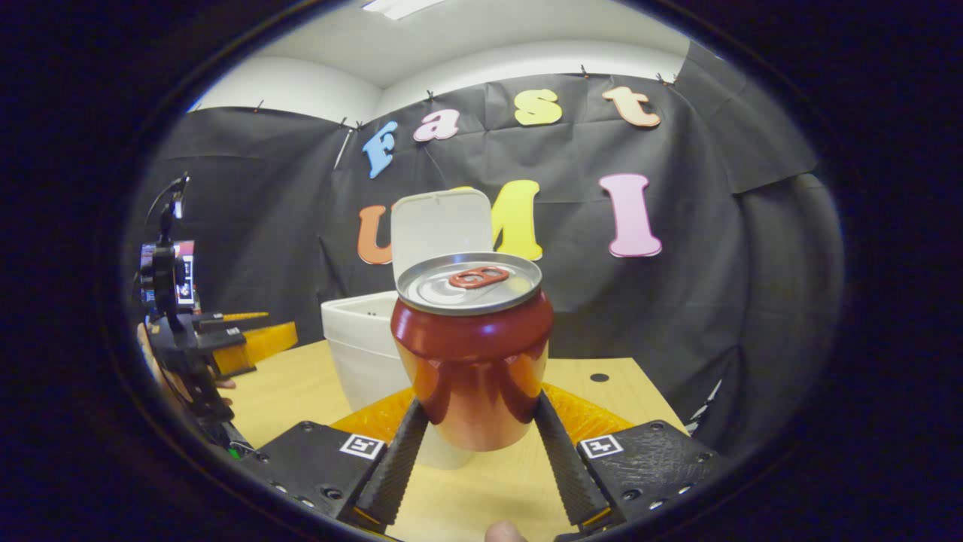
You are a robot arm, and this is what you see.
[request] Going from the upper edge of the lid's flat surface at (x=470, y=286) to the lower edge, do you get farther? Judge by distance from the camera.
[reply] No
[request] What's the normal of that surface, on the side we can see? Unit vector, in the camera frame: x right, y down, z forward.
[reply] x=-0.05, y=-0.90, z=-0.44
